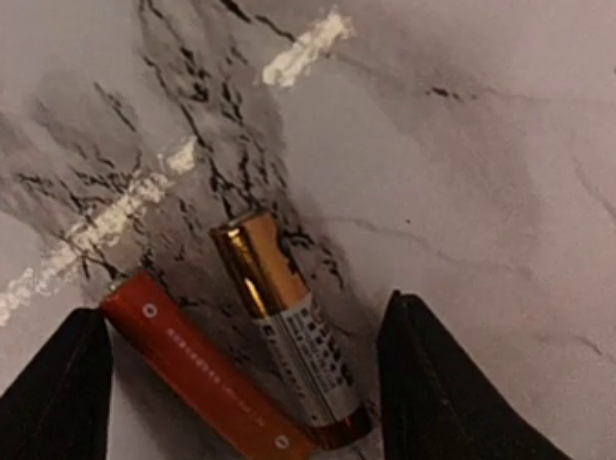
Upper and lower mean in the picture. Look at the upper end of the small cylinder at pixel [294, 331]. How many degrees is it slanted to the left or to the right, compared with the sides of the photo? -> left by 28 deg
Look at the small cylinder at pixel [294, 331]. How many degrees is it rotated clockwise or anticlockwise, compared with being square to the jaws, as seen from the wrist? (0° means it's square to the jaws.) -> anticlockwise by 31 deg
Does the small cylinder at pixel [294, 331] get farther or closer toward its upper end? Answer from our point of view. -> closer
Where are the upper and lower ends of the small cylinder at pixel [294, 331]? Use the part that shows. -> [237, 219] and [354, 441]
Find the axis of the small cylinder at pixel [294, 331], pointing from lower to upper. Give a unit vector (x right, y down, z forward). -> [-0.44, -0.88, -0.18]
